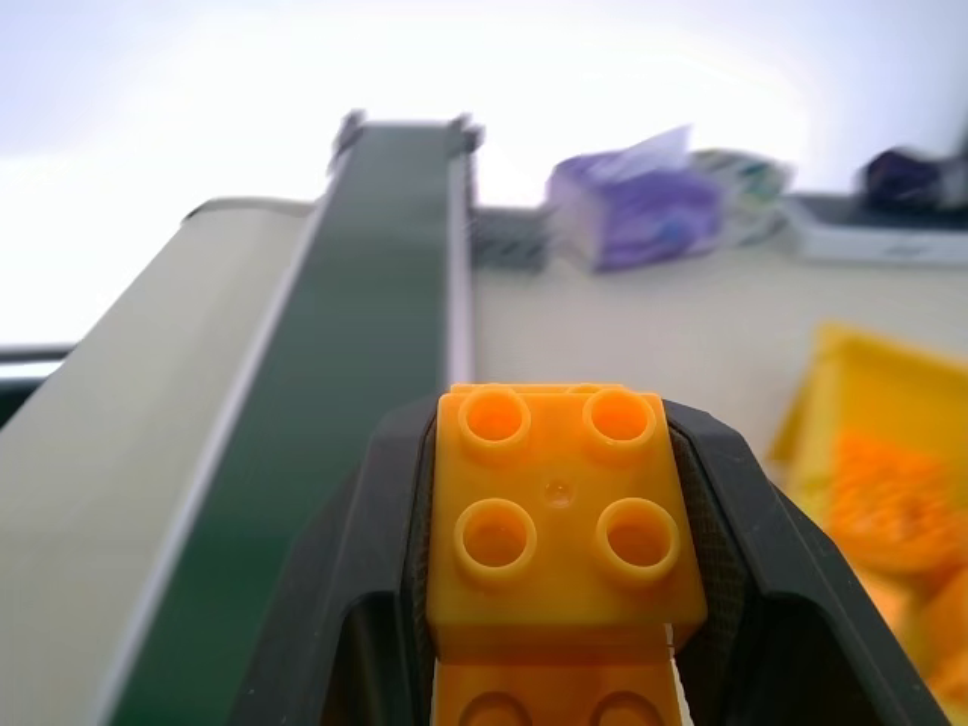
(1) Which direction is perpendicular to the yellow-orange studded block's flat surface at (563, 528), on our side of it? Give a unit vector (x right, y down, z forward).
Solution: (-0.03, -0.60, -0.80)
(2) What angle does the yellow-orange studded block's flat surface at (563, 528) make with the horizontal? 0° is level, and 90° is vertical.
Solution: 16°
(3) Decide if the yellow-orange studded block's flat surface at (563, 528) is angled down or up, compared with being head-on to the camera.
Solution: up
